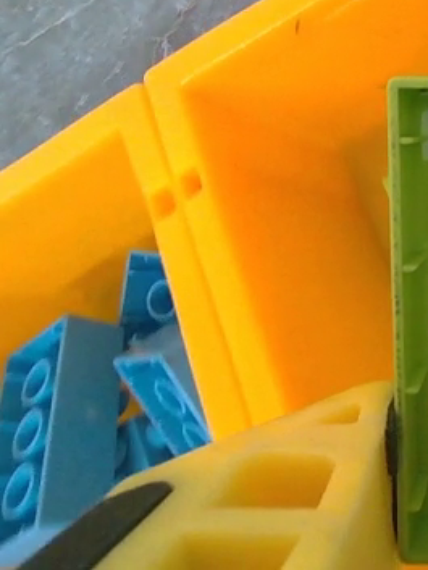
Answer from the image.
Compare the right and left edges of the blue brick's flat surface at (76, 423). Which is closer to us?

The left edge.

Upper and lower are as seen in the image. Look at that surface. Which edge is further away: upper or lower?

The upper edge.

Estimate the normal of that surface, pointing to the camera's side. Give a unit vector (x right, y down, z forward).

x=0.49, y=-0.45, z=-0.75

